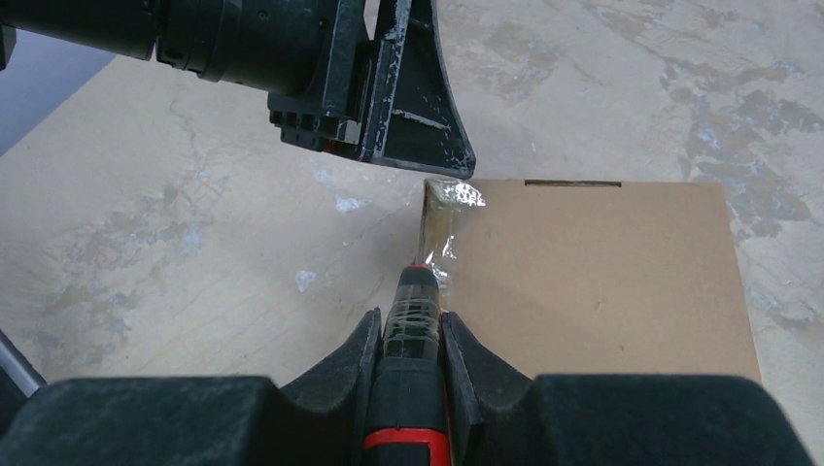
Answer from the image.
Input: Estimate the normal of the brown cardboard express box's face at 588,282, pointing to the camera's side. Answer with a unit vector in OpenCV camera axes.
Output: (-0.12, -0.37, -0.92)
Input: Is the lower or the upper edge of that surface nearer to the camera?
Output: the lower edge
